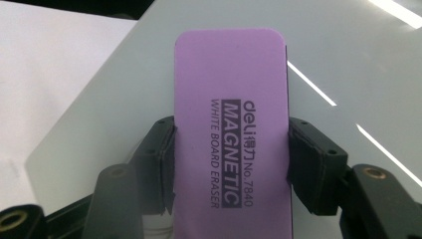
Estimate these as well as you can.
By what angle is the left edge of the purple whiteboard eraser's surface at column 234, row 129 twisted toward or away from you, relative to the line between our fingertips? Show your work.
Normal (right, down, forward): x=-0.03, y=-0.05, z=-1.00
Line between the fingertips: x=1.00, y=0.01, z=0.01
Result: 2 degrees away from me
